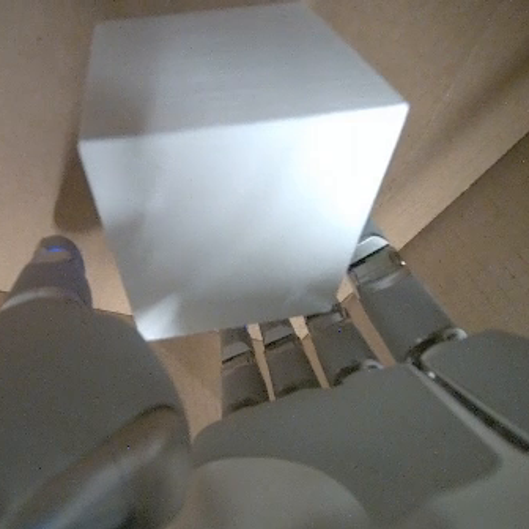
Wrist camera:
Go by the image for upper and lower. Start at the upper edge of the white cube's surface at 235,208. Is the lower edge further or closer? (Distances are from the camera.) further
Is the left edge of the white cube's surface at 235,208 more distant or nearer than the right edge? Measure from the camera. nearer
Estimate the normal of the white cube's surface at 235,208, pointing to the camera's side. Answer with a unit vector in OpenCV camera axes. x=0.23, y=0.68, z=-0.69
